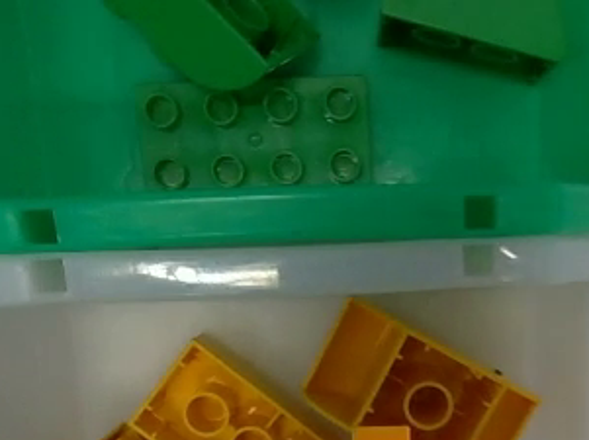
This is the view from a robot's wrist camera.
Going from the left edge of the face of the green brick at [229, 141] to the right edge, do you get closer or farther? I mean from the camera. closer
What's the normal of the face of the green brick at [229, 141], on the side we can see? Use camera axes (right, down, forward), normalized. x=-0.08, y=-0.03, z=-1.00
